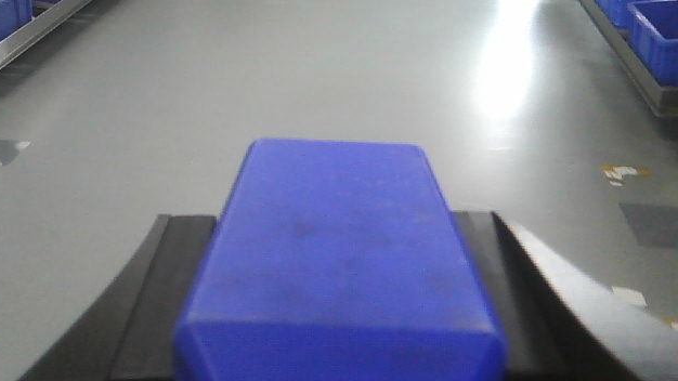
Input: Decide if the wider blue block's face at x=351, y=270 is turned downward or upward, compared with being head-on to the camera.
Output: up
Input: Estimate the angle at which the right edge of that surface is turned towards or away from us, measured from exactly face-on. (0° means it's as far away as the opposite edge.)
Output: 4° away
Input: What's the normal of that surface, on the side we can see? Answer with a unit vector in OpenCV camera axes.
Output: x=0.03, y=-0.86, z=-0.52
